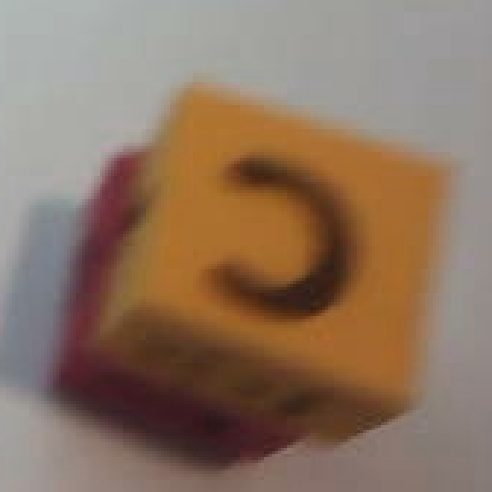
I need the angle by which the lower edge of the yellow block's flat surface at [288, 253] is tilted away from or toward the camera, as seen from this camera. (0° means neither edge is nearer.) 17° toward the camera
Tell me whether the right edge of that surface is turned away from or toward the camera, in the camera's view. away from the camera
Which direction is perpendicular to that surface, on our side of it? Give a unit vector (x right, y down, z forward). [0.26, -0.28, -0.92]
